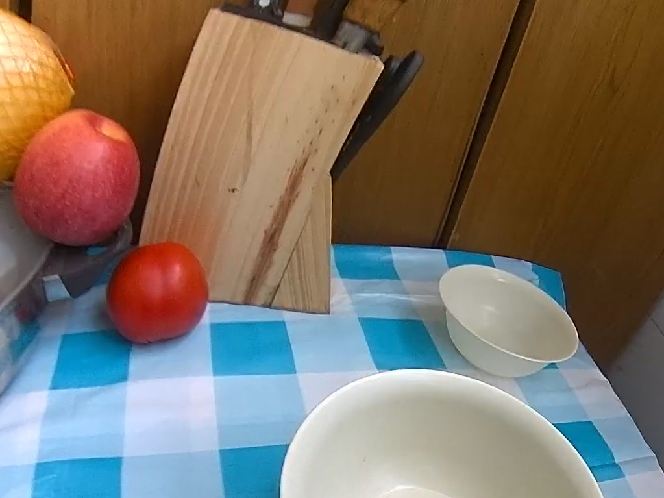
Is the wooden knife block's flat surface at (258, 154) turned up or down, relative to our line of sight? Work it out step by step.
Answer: Normal (right, down, forward): (0.00, 0.48, -0.88)
Result: down
